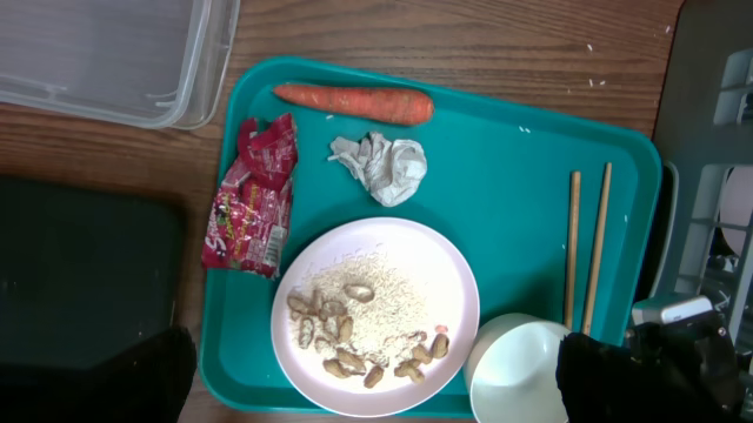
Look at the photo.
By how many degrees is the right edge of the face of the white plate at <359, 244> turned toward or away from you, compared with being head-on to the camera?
8° away from me
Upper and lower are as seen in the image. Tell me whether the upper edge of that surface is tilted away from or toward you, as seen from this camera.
toward me
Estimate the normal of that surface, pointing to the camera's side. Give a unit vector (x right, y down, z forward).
[0.19, 0.14, -0.97]
